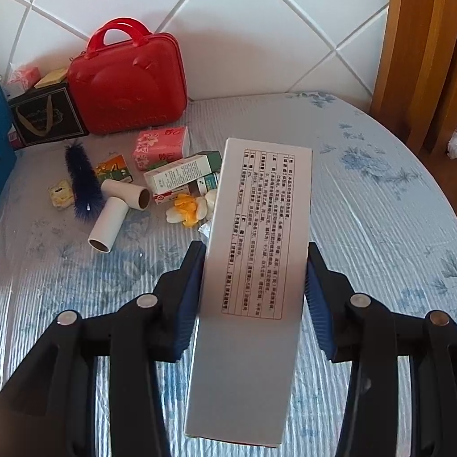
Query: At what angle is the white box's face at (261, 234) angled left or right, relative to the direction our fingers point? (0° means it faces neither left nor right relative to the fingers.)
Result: Right by 2 deg
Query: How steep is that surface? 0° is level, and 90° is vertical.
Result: 21 deg
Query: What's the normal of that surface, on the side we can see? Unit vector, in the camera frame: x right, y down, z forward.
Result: x=-0.06, y=-0.22, z=-0.97
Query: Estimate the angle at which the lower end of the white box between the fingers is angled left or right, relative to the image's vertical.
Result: Left by 8 deg
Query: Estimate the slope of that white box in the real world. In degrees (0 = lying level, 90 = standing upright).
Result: 24 deg
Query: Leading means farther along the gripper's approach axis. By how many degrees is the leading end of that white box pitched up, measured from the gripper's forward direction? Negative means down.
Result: 55
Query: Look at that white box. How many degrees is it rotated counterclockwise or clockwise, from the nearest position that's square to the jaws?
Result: Clockwise by 10 deg
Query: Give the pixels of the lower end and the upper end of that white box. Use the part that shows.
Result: (230, 443) and (273, 143)
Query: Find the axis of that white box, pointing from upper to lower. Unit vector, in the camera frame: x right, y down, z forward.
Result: x=-0.16, y=0.97, z=-0.16
